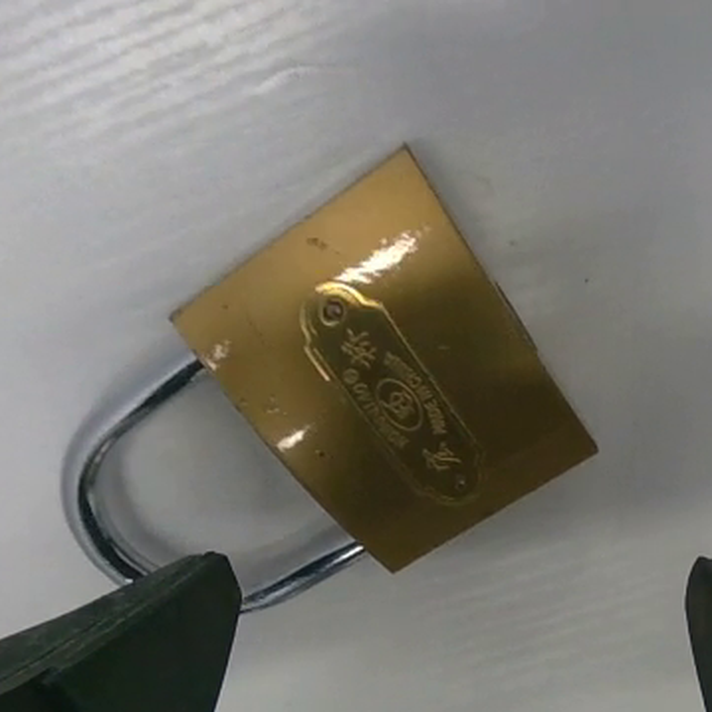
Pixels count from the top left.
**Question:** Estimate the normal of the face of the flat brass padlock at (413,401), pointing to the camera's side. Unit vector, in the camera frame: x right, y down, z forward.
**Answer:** [-0.03, 0.34, -0.94]

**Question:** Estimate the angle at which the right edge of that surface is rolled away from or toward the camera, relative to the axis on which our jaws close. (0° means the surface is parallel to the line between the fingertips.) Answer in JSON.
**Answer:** {"direction": "away", "degrees": 7}

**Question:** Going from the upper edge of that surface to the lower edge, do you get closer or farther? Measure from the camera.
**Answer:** Farther

